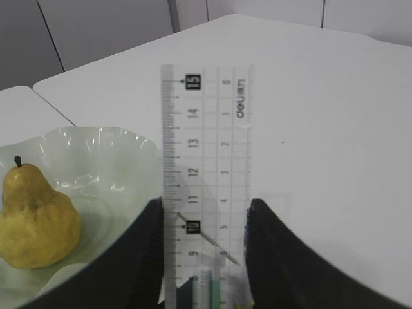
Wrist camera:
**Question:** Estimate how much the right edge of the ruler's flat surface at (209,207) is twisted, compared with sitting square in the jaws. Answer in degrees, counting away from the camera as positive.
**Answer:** 3

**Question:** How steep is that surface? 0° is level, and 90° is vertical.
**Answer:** 68 degrees.

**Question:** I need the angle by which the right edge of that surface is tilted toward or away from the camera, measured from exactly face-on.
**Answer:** Away from the camera by 5 degrees.

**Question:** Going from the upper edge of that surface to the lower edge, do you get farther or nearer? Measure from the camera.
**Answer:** Farther.

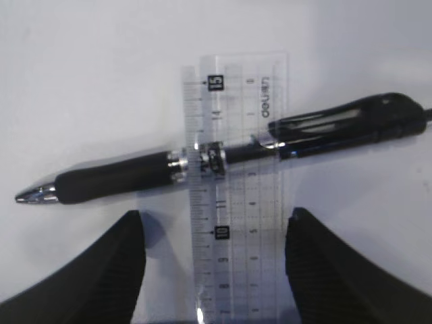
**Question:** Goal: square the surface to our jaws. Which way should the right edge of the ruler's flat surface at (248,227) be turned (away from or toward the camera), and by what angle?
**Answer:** Turn it toward the camera by 9 degrees.

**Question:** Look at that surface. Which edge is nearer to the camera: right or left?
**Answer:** The left edge.

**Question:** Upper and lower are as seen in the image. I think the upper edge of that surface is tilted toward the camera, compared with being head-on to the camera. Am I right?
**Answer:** Yep.

